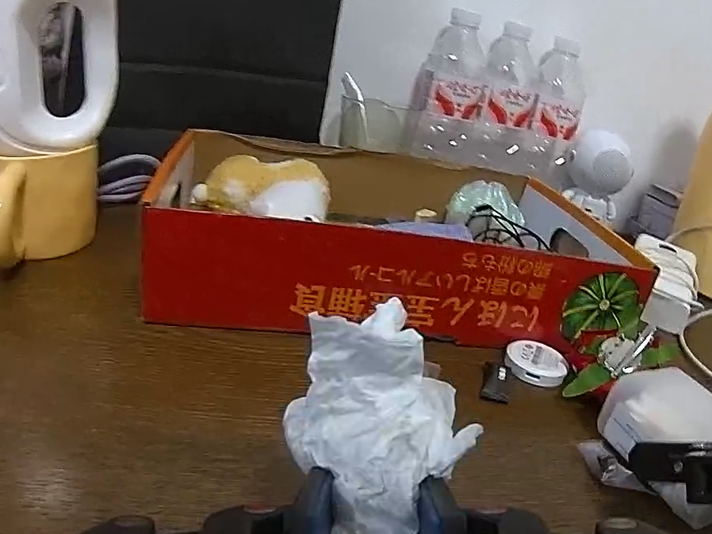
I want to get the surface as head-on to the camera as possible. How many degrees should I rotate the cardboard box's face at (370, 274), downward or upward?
Turn it 27° up.

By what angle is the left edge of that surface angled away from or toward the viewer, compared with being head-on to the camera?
10° toward.

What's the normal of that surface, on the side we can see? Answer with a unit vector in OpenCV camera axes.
(0.14, 0.44, -0.89)

